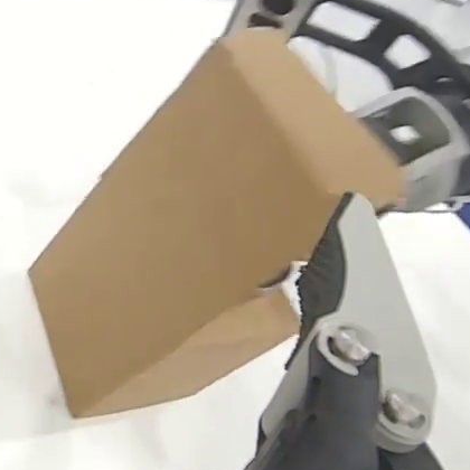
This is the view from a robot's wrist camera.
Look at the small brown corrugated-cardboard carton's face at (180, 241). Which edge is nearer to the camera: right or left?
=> The right edge
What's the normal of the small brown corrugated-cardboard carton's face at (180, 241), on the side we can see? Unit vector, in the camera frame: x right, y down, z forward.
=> [-0.62, 0.09, -0.78]
